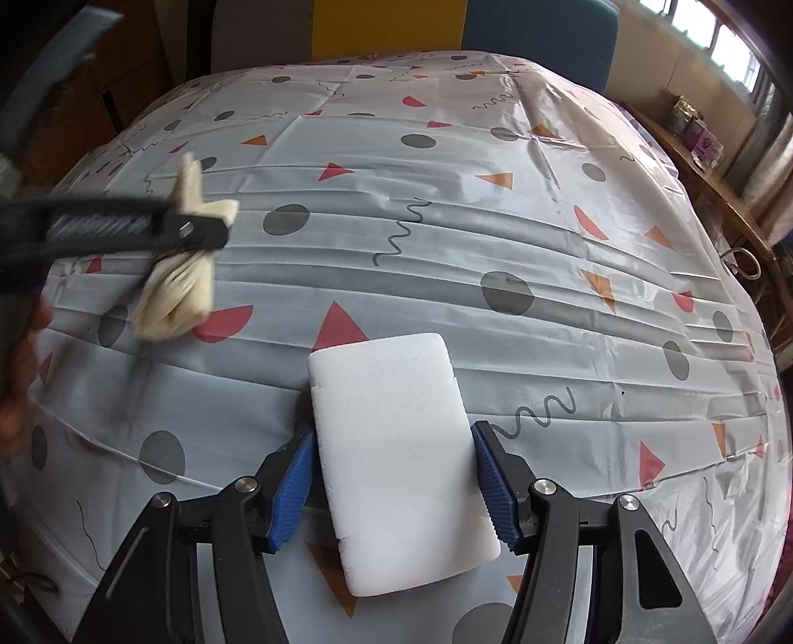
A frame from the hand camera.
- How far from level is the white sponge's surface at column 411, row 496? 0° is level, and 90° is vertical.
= 3 degrees.
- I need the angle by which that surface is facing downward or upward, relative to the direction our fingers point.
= 37 degrees up.
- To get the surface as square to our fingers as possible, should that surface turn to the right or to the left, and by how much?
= Turn it 6 degrees left.
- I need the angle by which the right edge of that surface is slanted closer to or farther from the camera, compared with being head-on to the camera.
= 8 degrees farther.
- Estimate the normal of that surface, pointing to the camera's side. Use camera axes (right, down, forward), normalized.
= [0.09, -0.44, -0.89]
